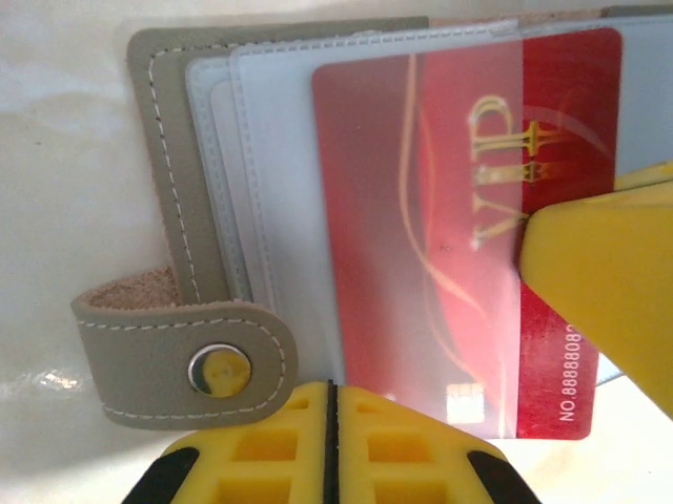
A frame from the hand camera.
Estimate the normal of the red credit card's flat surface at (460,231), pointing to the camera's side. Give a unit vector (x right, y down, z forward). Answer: [0.03, 0.27, -0.96]
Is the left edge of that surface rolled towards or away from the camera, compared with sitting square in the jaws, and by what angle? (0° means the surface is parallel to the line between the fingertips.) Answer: 1° towards the camera
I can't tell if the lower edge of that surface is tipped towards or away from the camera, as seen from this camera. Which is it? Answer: away from the camera
